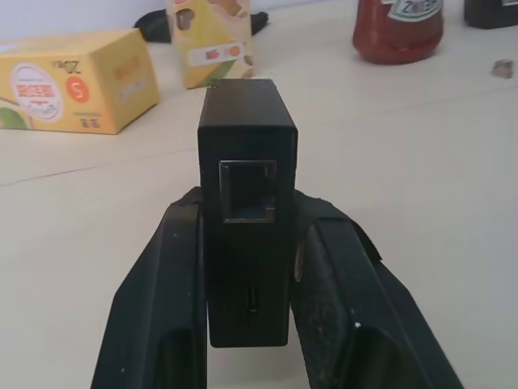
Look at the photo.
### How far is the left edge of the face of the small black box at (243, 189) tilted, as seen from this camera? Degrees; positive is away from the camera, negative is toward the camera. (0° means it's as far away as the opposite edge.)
-1

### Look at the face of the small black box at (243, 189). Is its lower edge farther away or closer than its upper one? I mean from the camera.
Farther away.

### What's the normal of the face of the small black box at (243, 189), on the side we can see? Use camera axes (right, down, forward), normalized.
[0.05, 0.31, -0.95]

